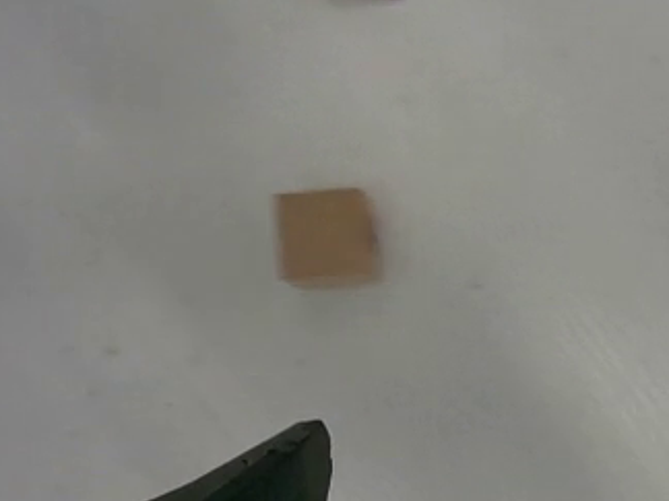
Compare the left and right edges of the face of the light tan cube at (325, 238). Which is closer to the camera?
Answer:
Right
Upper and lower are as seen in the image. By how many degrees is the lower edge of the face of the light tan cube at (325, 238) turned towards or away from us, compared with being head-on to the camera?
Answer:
16 degrees towards
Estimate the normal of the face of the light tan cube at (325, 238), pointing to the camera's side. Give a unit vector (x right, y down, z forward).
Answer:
x=-0.22, y=-0.25, z=-0.94
